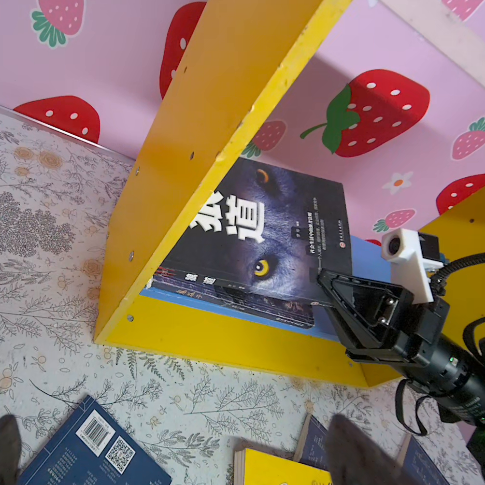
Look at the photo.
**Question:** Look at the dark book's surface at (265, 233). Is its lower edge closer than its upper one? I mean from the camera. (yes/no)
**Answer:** yes

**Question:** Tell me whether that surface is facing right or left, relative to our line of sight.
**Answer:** right

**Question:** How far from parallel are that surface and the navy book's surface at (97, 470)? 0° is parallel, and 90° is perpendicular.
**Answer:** 21°

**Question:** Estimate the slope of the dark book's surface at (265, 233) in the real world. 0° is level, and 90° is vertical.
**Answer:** 21°

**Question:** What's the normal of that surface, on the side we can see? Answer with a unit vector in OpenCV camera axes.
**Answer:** [0.38, -0.37, -0.85]

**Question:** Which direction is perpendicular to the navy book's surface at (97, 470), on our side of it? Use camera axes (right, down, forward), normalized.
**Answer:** [0.55, -0.58, -0.60]

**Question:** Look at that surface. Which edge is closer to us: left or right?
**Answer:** the left edge

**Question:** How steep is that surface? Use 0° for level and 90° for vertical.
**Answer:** 2°

